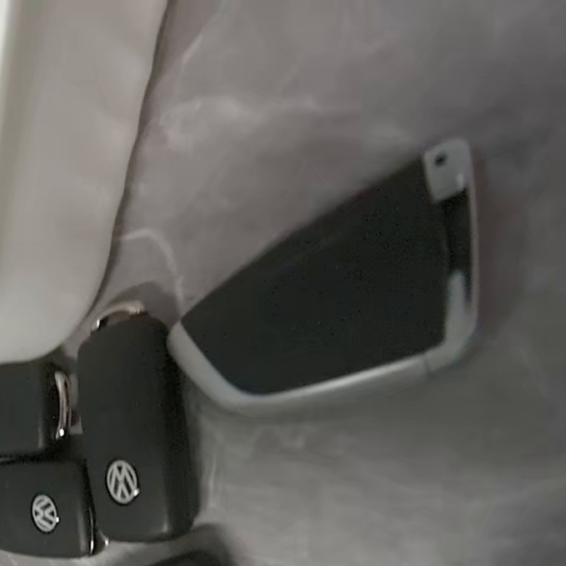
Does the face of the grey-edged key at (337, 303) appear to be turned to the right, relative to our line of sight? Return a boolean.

False

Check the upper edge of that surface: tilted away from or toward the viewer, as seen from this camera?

Away from the viewer.

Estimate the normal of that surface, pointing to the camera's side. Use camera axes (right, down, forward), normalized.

(-0.40, -0.16, -0.90)

